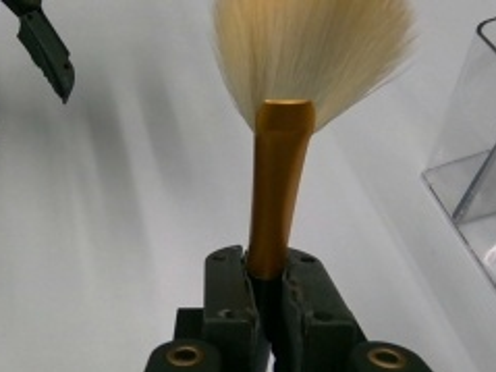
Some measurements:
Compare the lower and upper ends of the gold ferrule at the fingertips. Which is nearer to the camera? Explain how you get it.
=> Ends: upper (286,98); lower (265,279)
Axis, lower to upper (right, down, forward): (0.06, -0.88, -0.47)
Result: the upper end
